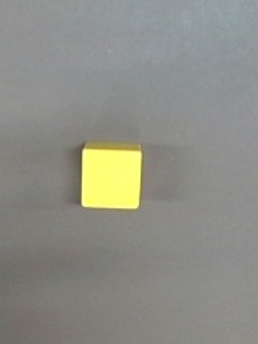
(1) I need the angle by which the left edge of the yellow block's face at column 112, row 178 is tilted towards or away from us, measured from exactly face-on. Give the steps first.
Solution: Normal (right, down, forward): x=-0.07, y=0.14, z=-0.99
Result: 6 deg away from us
